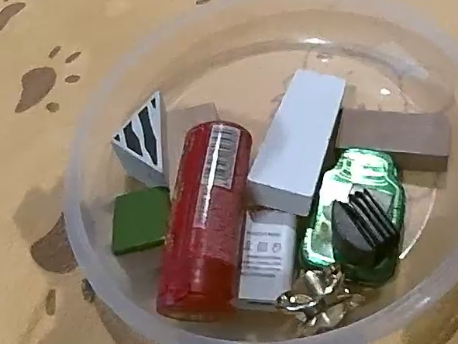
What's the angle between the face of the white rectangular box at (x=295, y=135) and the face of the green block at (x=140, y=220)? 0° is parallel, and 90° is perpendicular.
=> 12°
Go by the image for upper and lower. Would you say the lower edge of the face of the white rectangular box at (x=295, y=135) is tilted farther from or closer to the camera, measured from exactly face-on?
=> closer
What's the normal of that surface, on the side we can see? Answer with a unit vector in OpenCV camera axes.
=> (-0.05, -0.66, -0.75)
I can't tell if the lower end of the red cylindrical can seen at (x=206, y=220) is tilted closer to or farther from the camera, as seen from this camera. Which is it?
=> closer
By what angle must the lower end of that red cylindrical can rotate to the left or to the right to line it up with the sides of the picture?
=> turn it right by 9°
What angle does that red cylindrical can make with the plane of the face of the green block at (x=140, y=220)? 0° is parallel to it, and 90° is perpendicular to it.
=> 21°
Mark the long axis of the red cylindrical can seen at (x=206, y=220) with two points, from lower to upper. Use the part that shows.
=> (x=192, y=321) and (x=223, y=121)
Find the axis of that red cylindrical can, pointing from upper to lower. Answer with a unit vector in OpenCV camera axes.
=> (-0.14, 0.87, -0.47)
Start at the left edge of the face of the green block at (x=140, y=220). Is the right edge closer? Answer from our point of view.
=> yes
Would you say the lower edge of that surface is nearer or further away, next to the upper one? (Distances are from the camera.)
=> nearer
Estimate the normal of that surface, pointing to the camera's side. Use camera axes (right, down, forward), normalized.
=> (-0.14, -0.78, -0.62)
